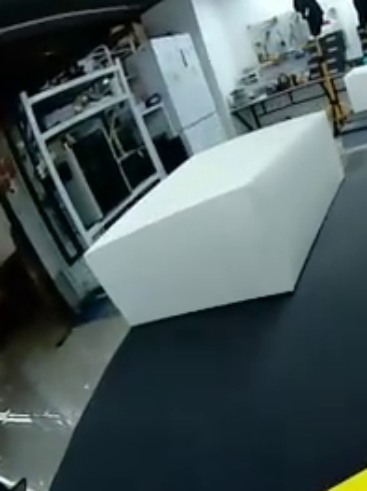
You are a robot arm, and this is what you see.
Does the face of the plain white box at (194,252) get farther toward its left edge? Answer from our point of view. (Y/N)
Y

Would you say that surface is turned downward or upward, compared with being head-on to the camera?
Downward

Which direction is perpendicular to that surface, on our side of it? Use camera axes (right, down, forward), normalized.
x=-0.46, y=0.49, z=-0.74

